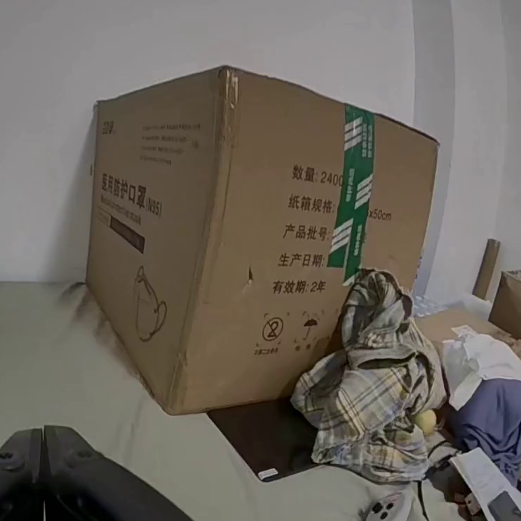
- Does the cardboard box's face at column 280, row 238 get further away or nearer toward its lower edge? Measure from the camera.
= further away
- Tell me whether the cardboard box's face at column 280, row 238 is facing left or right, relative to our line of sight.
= right
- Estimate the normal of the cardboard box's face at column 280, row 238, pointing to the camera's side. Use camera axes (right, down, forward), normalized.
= [0.58, 0.29, -0.76]
